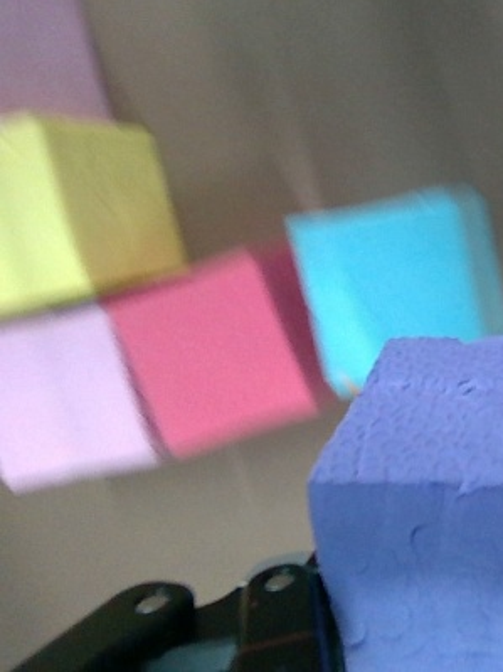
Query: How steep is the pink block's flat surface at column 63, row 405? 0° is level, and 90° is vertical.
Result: 3 deg
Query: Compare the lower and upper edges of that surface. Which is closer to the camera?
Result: upper
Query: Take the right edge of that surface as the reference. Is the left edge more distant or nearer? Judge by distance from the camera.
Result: more distant
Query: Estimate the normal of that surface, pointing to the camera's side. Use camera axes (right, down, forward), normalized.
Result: [-0.44, 0.26, -0.86]
